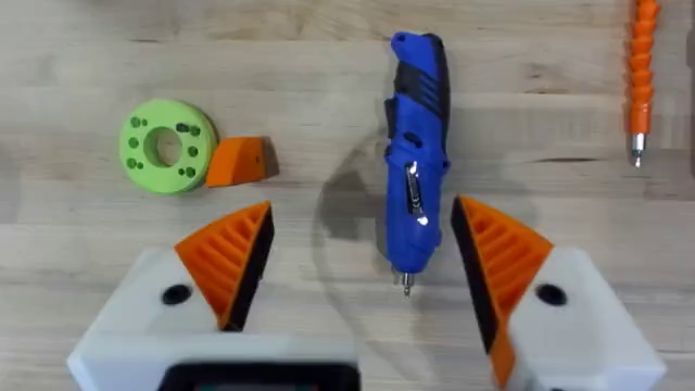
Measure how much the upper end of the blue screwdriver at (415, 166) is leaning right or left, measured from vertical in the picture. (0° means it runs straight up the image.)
Right by 3°.
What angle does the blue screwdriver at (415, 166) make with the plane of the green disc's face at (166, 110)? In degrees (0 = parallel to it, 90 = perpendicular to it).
3°.
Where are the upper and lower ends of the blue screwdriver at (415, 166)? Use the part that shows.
(423, 31) and (408, 296)
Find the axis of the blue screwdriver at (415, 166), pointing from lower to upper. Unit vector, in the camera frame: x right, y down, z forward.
[0.05, -1.00, -0.05]
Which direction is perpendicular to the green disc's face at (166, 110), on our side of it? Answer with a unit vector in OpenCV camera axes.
[-0.09, 0.10, -0.99]
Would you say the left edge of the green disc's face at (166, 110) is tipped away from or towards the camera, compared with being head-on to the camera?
Away from the camera.
